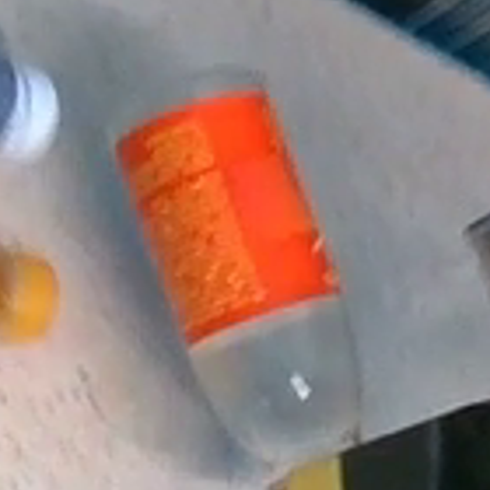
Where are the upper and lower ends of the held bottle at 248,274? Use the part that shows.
184,85 and 310,458

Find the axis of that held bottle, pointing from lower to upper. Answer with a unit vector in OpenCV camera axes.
x=-0.31, y=-0.95, z=0.05

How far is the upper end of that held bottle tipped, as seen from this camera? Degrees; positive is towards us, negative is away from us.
-2

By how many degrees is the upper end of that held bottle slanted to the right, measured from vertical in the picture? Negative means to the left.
-19

